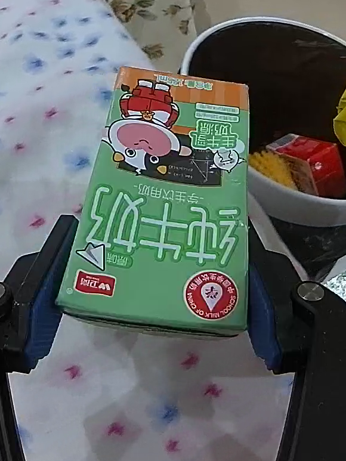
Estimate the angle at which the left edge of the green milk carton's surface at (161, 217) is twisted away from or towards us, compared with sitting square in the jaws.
towards by 5 degrees

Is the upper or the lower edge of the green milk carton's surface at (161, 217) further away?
upper

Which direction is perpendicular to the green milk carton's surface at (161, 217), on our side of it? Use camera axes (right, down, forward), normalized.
[0.15, -0.36, -0.92]

